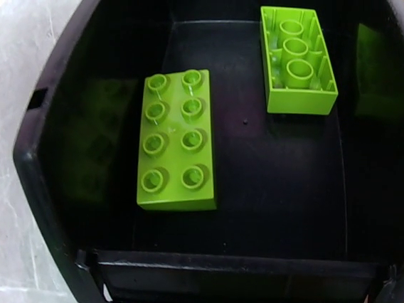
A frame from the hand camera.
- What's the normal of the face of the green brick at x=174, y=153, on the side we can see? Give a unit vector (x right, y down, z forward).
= x=-0.14, y=-0.42, z=-0.90
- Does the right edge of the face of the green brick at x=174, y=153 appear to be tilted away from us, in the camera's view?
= No
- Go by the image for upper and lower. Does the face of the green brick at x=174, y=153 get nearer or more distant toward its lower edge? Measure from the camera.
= Nearer
